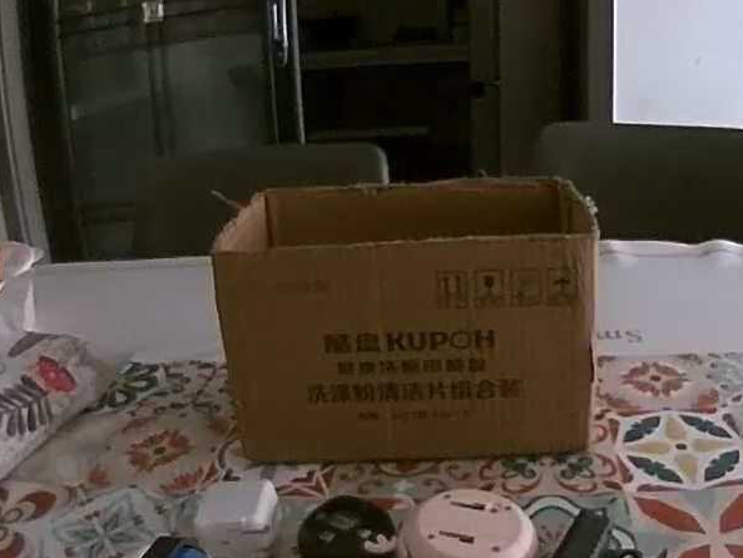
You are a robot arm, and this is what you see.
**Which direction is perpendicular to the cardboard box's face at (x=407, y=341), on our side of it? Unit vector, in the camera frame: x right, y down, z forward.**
(-0.11, 0.37, -0.92)

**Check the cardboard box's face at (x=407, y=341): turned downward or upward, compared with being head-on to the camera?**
Down.

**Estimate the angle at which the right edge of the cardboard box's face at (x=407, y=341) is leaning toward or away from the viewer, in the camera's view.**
4 degrees toward.

